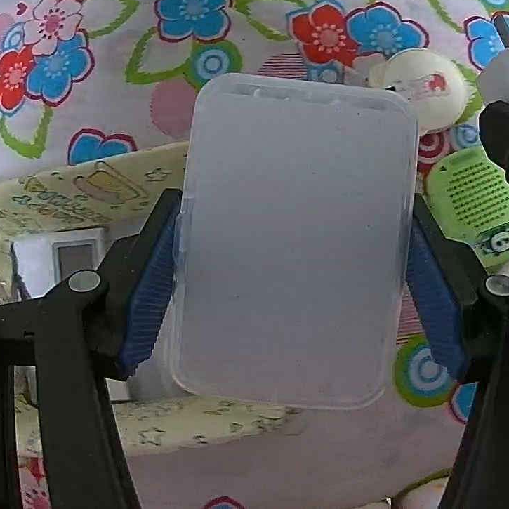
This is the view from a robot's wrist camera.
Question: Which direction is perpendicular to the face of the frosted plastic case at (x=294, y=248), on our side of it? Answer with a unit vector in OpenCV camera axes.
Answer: [-0.07, 0.14, -0.99]

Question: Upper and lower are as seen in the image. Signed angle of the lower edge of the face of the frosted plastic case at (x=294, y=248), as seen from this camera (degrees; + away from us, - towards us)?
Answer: 7

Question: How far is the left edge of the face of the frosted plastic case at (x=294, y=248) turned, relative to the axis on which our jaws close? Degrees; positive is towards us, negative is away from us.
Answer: -1

